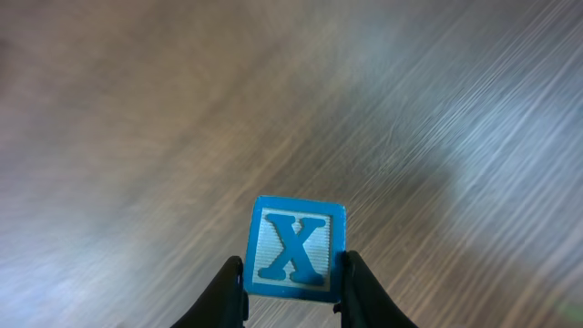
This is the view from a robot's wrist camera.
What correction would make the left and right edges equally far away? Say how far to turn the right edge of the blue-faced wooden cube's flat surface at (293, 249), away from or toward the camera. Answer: Turn it away from the camera by 2°.
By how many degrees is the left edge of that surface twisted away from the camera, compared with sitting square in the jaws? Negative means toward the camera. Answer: 2
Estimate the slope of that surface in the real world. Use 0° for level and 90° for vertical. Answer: 30°.
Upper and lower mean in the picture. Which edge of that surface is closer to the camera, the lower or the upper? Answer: The lower edge.
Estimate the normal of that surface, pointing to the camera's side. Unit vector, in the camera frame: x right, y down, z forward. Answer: (-0.04, -0.42, -0.91)
